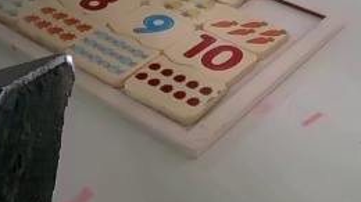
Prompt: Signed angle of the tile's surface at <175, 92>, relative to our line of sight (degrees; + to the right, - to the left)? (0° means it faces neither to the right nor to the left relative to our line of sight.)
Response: 0

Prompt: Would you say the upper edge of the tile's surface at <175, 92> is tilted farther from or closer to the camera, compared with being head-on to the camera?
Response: Farther

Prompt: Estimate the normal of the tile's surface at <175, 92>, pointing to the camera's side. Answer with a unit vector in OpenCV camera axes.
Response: (0.01, -0.76, -0.64)

